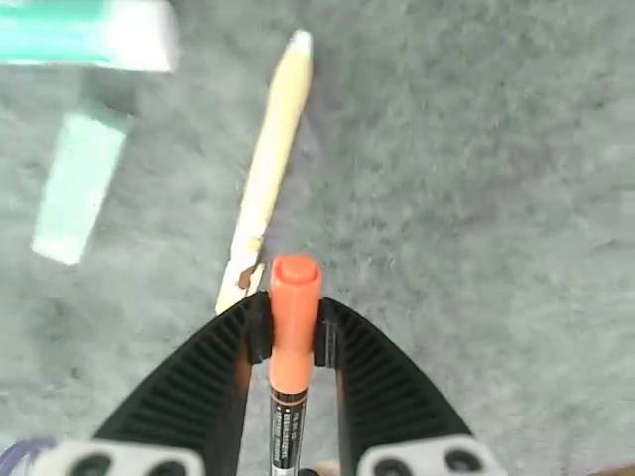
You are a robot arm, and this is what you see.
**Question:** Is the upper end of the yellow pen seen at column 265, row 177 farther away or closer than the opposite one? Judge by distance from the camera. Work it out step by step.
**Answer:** Ends: upper column 305, row 31; lower column 227, row 315
Axis, lower to upper (right, down, forward): [0.30, -0.80, -0.51]
Result: Closer

